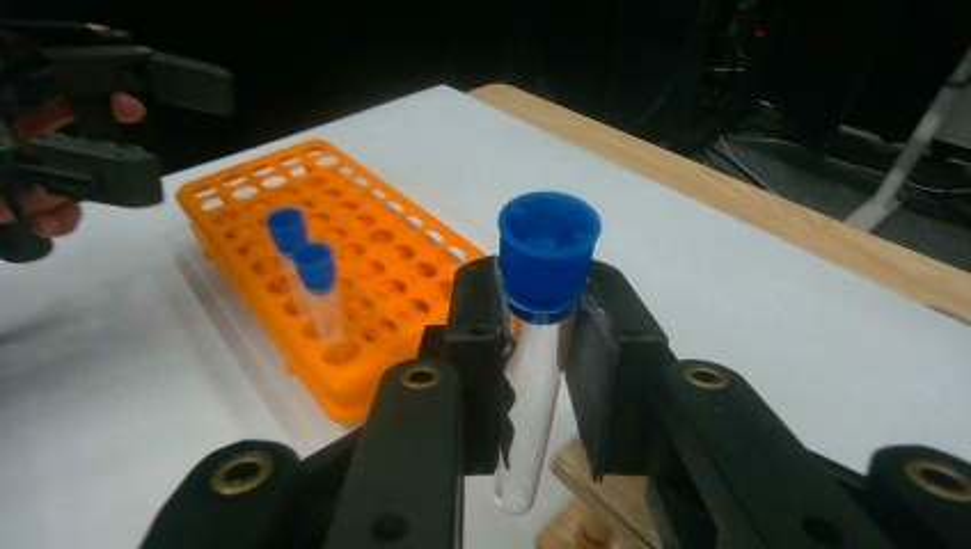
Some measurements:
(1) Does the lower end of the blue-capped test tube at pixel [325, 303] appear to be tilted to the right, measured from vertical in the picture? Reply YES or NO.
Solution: YES
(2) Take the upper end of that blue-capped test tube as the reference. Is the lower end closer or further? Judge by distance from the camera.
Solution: Further.
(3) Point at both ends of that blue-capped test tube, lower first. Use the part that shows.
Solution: [340, 363] and [309, 243]
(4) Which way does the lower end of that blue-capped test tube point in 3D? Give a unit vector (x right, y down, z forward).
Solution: [-0.07, 0.69, 0.73]
